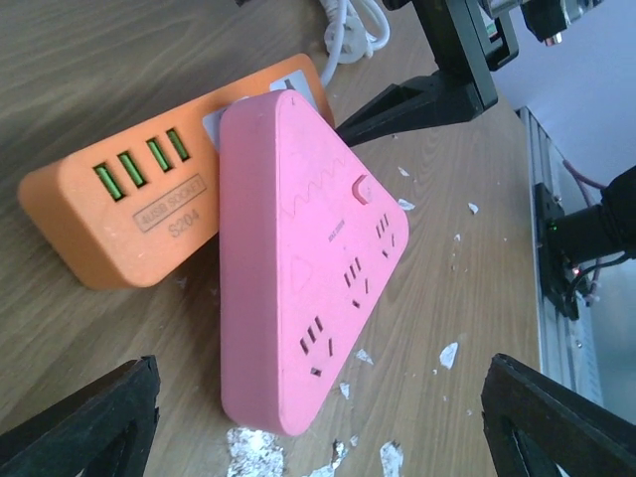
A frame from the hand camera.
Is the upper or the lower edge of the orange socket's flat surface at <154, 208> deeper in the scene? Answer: upper
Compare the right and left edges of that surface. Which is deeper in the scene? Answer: right
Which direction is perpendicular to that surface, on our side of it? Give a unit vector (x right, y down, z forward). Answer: x=0.80, y=-0.09, z=-0.60
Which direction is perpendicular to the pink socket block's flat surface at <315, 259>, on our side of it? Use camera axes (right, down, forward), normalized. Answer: x=0.82, y=-0.04, z=-0.57
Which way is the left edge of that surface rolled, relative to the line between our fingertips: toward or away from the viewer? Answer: toward
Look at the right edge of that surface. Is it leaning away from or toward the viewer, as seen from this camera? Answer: away
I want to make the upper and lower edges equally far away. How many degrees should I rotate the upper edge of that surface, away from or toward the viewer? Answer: turn it toward the viewer by 1°
